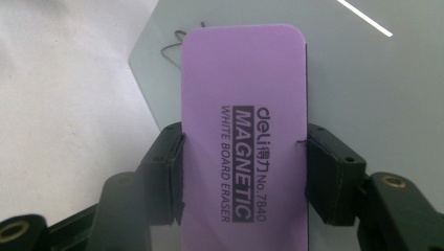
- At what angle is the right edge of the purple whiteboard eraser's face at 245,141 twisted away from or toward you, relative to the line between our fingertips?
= Toward me by 8 degrees
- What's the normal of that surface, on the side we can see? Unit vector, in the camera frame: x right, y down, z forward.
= (-0.13, 0.02, -0.99)
